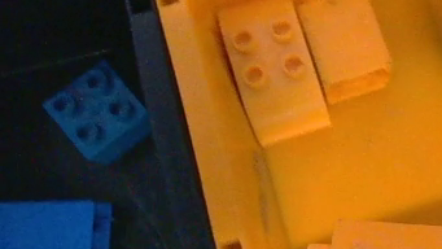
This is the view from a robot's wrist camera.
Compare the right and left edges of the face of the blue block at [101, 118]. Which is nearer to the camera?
Right
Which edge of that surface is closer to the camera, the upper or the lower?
Lower
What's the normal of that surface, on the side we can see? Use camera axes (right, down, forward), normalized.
[-0.23, -0.21, -0.95]
